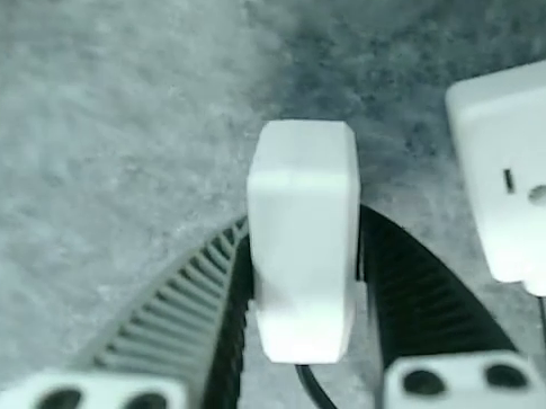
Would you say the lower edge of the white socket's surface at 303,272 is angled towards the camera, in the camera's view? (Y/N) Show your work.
Normal (right, down, forward): [-0.15, 0.51, -0.85]
Result: N
